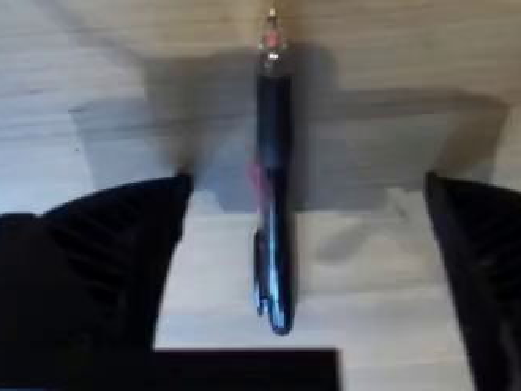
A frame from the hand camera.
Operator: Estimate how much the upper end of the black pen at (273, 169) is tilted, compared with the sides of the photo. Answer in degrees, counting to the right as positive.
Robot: 0
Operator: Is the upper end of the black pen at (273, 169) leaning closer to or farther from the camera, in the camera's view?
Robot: closer to the camera
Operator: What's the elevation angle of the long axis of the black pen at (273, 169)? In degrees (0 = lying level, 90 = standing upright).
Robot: 1°
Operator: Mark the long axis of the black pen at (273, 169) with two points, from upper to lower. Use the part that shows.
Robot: (274, 10) and (272, 333)
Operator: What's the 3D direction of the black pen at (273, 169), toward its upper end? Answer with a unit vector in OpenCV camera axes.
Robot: (-0.01, -0.76, -0.65)
